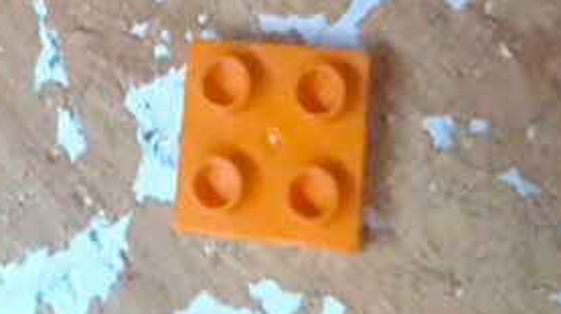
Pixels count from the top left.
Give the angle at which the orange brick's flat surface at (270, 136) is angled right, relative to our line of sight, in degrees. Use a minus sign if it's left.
-8

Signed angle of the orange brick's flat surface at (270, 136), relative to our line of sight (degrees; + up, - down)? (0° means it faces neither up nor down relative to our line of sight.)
3

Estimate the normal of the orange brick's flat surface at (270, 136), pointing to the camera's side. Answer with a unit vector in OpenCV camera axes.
[-0.13, -0.04, -0.99]

